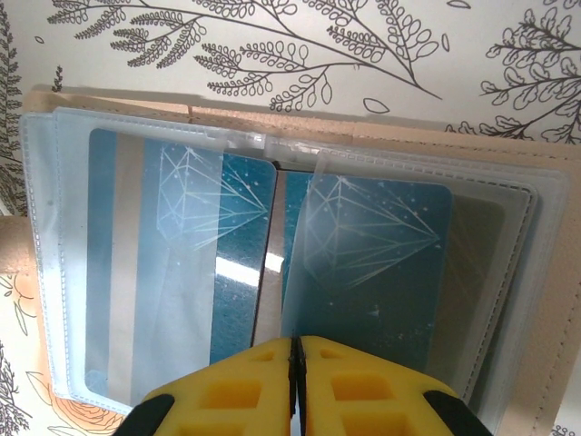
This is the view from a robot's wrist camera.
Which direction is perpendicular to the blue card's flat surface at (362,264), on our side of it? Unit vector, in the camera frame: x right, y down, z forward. [-0.23, 0.20, -0.95]
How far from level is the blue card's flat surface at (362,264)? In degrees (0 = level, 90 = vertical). 2 degrees
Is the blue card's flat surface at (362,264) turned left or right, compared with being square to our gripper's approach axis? left
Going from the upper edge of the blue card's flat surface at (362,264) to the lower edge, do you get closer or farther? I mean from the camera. farther
